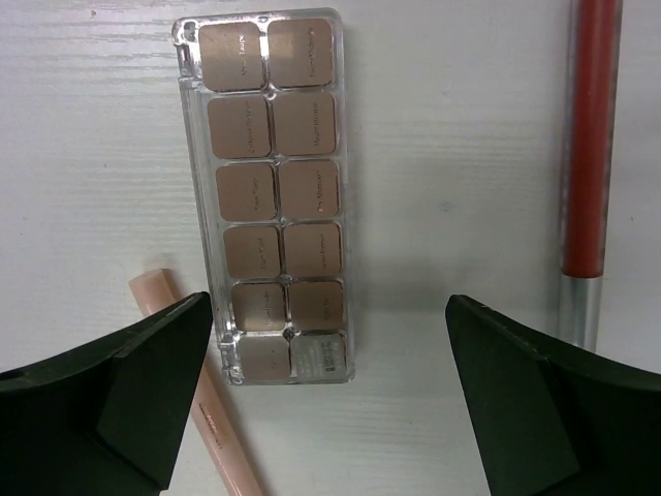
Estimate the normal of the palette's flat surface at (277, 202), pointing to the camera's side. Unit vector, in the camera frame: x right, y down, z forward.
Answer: [-0.06, 0.31, -0.95]
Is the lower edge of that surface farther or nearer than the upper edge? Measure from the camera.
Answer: farther
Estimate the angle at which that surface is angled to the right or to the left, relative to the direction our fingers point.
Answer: 3° left
